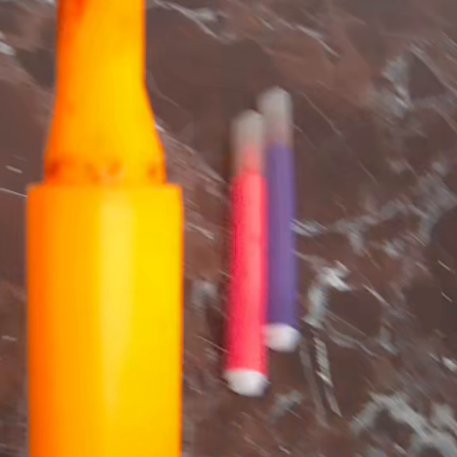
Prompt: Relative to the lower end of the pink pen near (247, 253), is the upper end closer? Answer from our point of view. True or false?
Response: False.

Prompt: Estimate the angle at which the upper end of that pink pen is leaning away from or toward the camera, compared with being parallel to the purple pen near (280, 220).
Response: 0°.

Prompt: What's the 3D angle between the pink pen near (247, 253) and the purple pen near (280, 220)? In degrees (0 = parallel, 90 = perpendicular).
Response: 1°.

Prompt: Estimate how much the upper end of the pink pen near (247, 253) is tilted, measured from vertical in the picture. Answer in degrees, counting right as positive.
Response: 1

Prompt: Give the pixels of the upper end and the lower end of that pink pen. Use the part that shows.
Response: (250, 111) and (245, 395)

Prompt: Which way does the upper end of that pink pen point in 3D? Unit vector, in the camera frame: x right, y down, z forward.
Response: [0.03, -0.84, 0.54]

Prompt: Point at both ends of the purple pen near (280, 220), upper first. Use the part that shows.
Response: (277, 88) and (283, 351)

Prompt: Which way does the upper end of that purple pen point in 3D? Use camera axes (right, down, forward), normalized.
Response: [0.02, -0.84, 0.54]

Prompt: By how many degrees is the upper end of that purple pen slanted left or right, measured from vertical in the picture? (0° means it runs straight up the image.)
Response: 1° left.

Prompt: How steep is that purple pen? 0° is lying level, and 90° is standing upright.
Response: 0°.

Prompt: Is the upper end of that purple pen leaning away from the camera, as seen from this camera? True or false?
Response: True.

